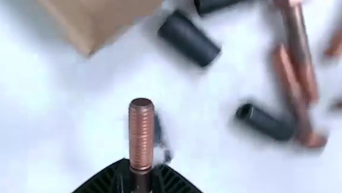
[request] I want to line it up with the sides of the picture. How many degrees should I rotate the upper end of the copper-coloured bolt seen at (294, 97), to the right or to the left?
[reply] turn it right by 20°
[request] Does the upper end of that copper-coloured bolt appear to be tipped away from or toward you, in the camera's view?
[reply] toward
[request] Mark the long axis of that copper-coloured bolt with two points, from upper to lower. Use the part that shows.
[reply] (275, 46) and (313, 149)
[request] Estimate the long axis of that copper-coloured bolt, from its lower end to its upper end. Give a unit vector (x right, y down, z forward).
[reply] x=-0.45, y=-0.87, z=-0.19
